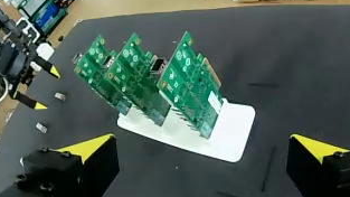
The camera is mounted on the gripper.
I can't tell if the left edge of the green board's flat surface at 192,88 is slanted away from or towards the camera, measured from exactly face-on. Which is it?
Towards.
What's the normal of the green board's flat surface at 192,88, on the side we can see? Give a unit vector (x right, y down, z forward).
(0.78, 0.15, -0.61)
